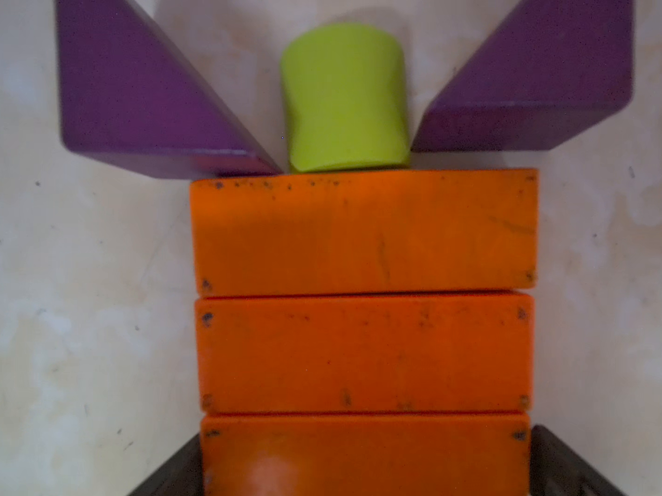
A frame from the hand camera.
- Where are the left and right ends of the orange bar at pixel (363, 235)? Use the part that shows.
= (192, 241) and (536, 229)
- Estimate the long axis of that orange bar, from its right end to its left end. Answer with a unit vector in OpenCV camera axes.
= x=-0.99, y=0.03, z=0.12
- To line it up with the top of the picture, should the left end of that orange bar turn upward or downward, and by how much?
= Turn it upward by 2 deg
